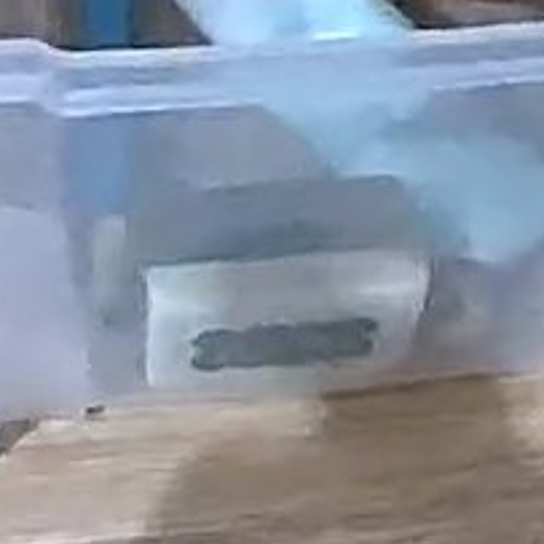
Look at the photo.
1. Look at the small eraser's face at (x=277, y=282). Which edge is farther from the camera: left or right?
the right edge
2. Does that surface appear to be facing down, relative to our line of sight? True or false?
true
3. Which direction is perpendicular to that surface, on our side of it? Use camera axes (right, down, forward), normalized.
[0.17, 0.88, -0.45]
